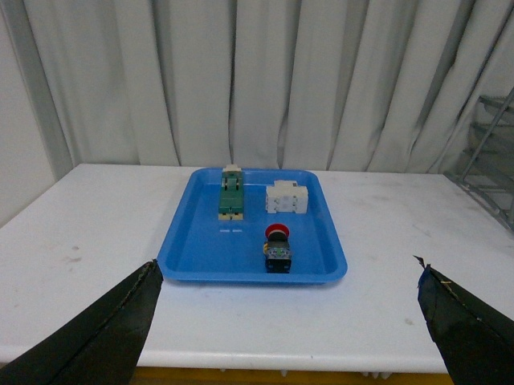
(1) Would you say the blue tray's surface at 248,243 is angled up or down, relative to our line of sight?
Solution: up
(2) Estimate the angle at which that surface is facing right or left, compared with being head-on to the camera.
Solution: 1 deg right
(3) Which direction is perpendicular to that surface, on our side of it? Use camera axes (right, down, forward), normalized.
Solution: (0.03, -0.87, -0.50)
